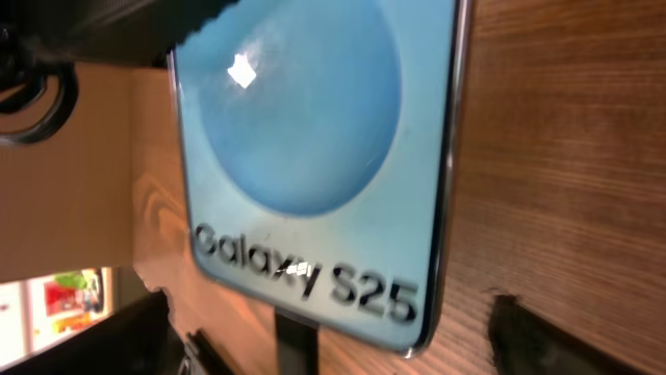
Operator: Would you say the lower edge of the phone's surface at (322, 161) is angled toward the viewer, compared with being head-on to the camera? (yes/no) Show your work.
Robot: Normal (right, down, forward): x=-0.51, y=0.22, z=-0.84
Result: no
